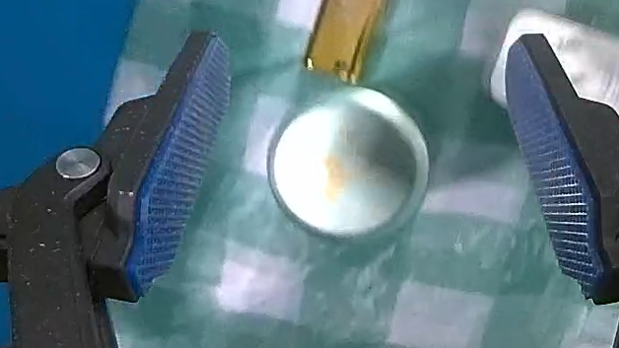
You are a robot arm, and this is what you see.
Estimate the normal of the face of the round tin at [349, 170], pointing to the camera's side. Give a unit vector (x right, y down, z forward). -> (-0.20, 0.13, -0.97)
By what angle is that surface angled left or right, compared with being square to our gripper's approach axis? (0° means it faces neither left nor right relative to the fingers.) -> left by 8 degrees
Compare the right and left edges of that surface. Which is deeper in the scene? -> the left edge
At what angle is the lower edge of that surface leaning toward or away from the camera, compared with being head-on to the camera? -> away from the camera by 7 degrees
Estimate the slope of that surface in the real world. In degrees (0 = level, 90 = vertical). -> 1 degree
